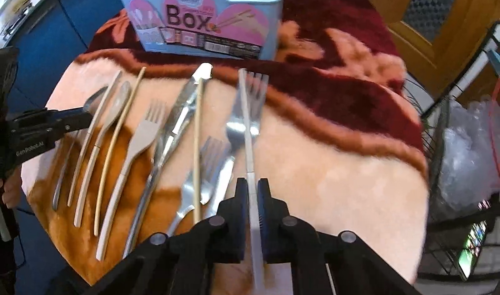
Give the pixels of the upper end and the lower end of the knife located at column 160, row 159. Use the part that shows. column 208, row 62 and column 127, row 259
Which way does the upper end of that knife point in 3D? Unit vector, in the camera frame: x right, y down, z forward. [0.25, -0.89, 0.38]
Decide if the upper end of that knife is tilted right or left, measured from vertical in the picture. right
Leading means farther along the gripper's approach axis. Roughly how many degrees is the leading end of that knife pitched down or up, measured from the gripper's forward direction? up by 49°
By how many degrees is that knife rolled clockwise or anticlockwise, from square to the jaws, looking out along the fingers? clockwise by 19°
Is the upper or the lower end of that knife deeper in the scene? upper
